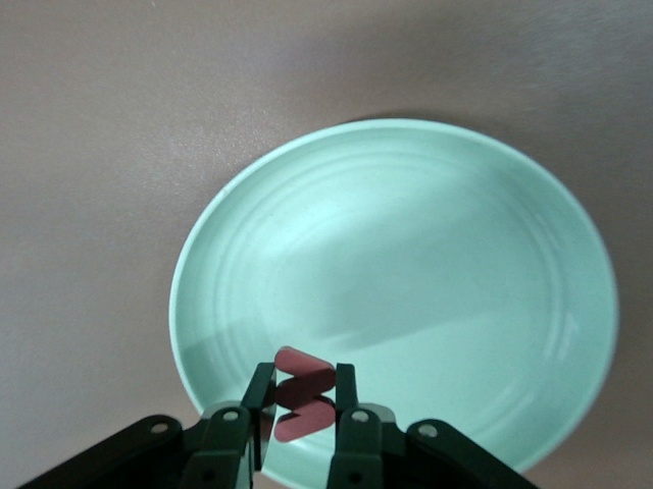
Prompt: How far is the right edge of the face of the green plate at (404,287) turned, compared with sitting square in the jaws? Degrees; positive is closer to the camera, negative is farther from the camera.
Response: 4

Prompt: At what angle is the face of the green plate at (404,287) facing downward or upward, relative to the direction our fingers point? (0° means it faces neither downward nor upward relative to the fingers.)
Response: 14° downward

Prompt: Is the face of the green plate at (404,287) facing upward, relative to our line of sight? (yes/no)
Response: no

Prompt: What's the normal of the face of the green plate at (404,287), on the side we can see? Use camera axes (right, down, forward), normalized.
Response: [-0.08, 0.31, -0.95]

